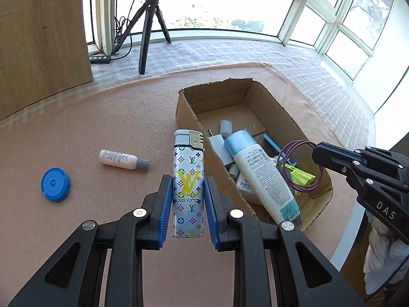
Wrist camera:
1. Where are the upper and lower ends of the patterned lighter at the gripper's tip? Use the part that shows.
(188, 129) and (188, 237)
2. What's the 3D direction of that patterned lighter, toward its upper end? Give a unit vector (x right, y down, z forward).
(-0.03, -0.96, 0.28)
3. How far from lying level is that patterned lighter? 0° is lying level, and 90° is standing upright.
13°
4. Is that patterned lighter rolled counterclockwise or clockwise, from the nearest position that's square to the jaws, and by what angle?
0°
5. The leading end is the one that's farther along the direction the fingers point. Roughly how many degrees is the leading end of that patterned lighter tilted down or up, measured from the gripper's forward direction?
52° up
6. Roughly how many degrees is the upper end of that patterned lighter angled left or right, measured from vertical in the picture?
0°
